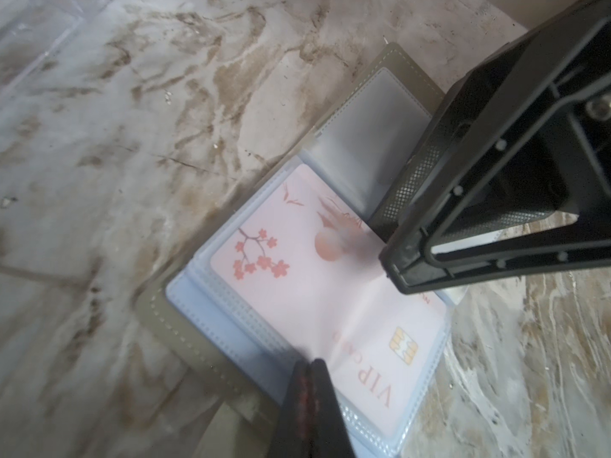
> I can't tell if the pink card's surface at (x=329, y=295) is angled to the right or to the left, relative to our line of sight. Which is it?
To the right.
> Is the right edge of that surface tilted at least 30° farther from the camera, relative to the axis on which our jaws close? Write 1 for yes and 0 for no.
0
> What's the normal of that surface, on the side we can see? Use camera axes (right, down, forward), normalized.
[0.30, -0.31, -0.90]
